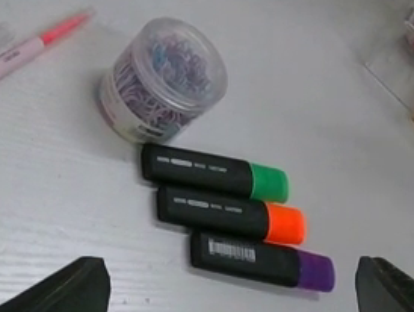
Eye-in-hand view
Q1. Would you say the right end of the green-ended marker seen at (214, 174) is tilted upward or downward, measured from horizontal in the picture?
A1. Downward

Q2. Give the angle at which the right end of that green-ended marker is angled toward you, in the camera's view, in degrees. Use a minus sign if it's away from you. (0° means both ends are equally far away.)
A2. -31

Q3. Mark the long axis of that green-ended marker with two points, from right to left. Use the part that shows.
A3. (290, 188) and (138, 160)

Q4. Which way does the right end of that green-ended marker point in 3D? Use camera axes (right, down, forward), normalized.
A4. x=0.86, y=0.17, z=0.48

